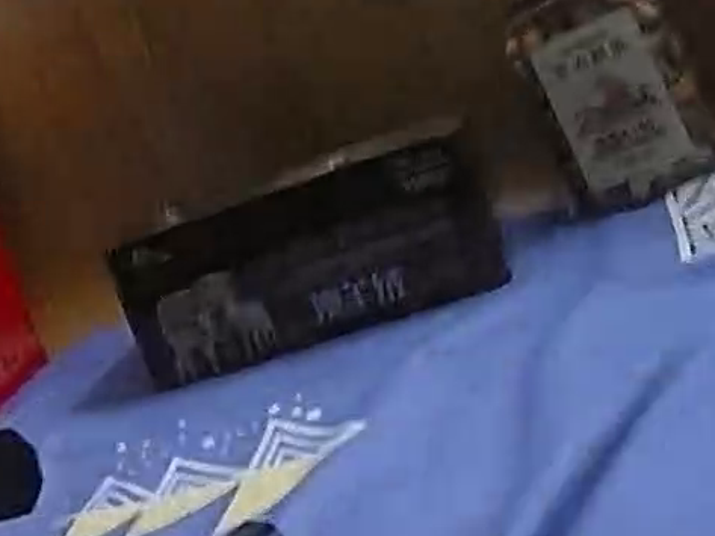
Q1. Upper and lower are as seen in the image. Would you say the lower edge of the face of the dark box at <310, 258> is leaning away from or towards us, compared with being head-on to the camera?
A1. Away

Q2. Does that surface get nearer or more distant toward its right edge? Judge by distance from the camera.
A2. Nearer

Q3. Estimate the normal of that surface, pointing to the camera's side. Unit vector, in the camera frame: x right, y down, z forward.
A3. x=-0.12, y=0.22, z=-0.97

